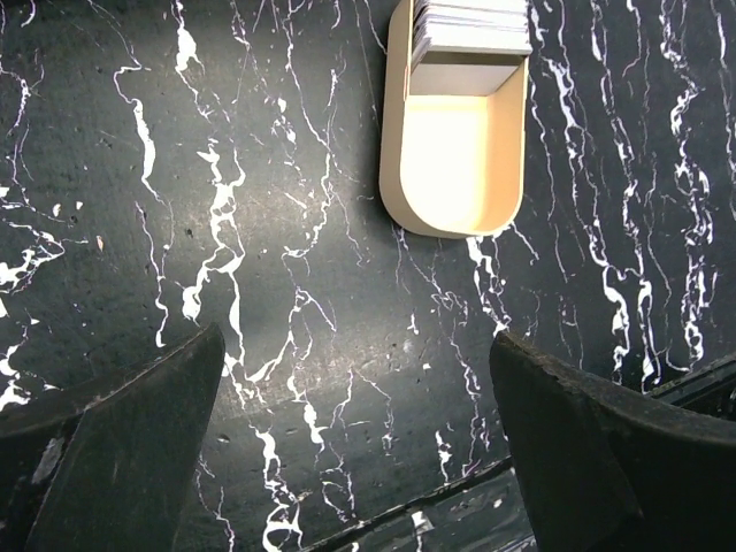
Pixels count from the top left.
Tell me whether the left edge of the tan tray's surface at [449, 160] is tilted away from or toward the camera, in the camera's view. toward
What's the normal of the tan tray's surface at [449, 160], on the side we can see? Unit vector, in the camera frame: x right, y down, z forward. (0.37, 0.01, -0.93)
